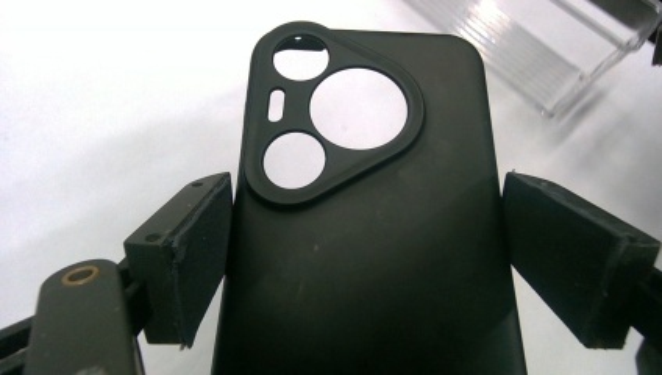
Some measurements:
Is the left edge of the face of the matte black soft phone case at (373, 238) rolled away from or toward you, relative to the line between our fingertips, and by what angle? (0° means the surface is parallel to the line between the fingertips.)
1° away from me

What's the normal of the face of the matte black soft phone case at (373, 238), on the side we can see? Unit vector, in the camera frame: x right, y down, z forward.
(-0.02, -0.26, -0.96)

